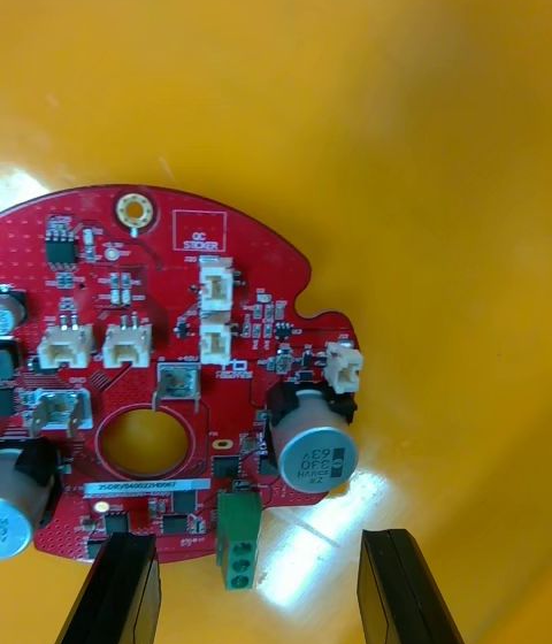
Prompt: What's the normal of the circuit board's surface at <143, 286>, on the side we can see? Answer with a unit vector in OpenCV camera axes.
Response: (0.16, 0.37, -0.92)

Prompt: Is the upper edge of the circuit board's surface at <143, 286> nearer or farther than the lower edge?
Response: nearer

